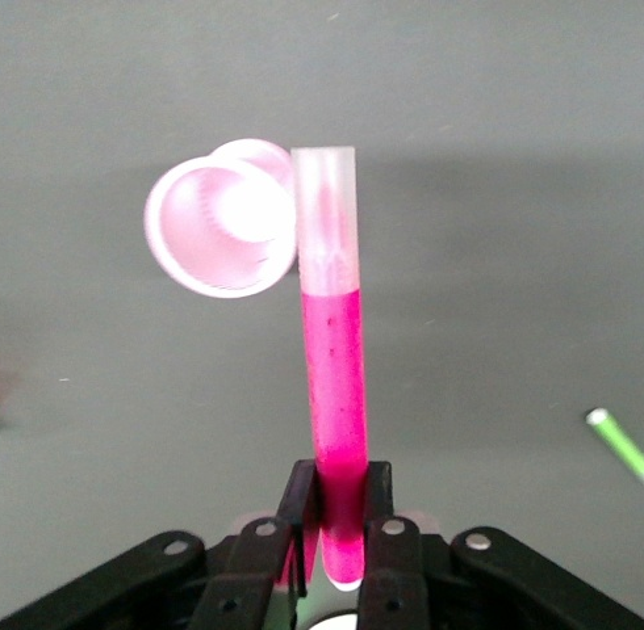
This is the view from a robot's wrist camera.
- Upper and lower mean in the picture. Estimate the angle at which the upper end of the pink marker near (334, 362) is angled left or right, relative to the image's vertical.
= left by 4 degrees
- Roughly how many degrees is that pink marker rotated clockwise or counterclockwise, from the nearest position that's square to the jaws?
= counterclockwise by 2 degrees
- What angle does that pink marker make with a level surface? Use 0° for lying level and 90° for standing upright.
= 13 degrees
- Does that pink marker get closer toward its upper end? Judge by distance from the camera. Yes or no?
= yes
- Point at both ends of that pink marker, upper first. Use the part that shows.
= (318, 148) and (351, 589)
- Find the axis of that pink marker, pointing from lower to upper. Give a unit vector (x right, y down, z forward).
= [-0.07, -0.97, -0.23]
